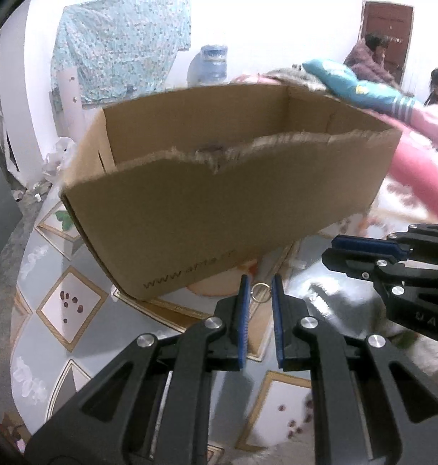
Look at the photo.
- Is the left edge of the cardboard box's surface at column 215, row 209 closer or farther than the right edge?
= closer
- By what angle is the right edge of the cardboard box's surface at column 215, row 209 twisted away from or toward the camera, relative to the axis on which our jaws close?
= away by 30 degrees
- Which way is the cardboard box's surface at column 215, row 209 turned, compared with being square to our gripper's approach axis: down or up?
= down
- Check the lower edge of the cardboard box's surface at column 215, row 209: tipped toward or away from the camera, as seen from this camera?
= away
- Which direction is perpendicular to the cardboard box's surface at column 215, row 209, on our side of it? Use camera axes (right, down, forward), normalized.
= x=0.39, y=0.67, z=-0.63
